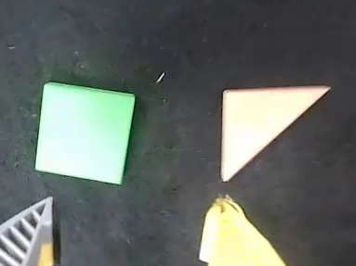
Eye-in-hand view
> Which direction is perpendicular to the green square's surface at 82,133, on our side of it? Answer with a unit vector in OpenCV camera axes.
[0.10, 0.19, -0.98]
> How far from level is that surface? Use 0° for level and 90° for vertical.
2 degrees
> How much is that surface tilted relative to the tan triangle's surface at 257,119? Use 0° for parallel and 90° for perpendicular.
1 degree
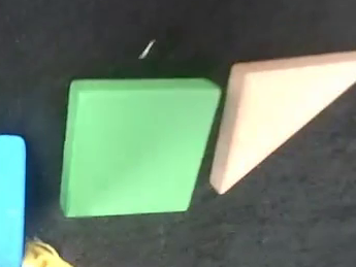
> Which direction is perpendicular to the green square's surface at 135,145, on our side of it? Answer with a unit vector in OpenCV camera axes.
[0.43, 0.45, -0.78]
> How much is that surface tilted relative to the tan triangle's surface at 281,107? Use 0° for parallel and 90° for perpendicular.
1 degree
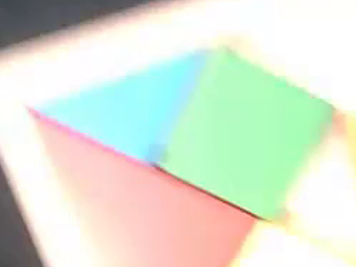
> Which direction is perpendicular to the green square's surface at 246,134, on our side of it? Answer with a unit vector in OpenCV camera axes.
[-0.11, 0.06, -0.99]
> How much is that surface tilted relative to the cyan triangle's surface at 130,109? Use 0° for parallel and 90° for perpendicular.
1 degree
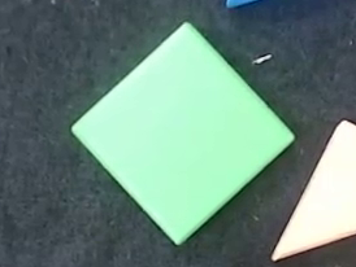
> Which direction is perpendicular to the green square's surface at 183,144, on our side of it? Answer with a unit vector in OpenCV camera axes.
[-0.08, -0.10, -0.99]
